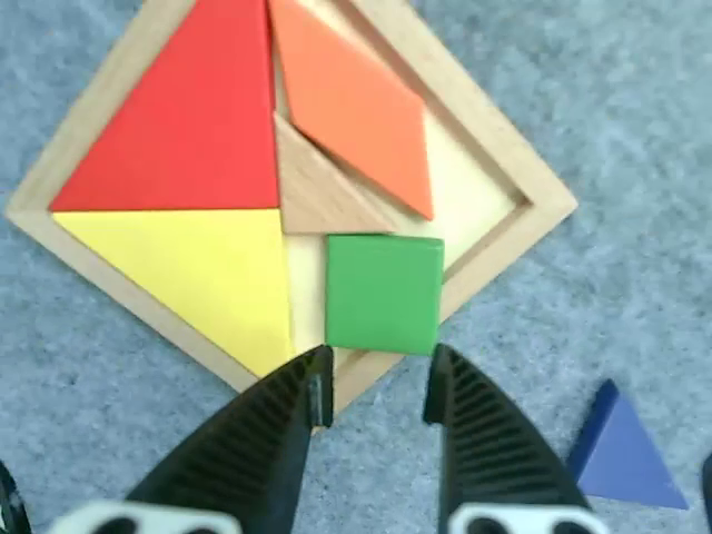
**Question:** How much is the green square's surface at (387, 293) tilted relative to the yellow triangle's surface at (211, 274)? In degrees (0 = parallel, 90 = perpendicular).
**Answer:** 8°.

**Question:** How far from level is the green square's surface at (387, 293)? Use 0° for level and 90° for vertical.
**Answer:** 7°.

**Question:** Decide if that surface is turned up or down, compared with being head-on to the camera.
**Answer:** Down.

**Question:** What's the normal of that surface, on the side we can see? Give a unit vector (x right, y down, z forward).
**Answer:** [-0.14, 0.32, -0.94]

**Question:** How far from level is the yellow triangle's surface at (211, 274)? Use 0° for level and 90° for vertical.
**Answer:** 2°.

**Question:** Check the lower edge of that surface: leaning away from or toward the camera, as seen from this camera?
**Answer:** Away from the camera.

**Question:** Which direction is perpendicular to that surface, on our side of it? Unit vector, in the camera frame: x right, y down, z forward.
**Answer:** [-0.04, 0.41, -0.91]

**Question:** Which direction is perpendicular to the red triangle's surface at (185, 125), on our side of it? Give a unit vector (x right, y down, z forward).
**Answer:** [-0.06, 0.37, -0.93]

